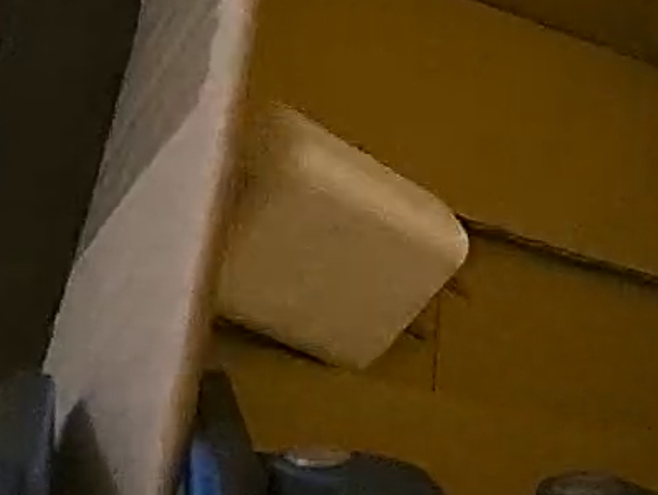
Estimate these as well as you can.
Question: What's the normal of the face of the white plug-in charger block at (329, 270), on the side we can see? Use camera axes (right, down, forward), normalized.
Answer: (0.13, 0.58, -0.81)

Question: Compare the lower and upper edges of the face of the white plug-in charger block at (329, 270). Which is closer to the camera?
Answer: the upper edge

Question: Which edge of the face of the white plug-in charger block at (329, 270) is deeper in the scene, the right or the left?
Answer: the right edge

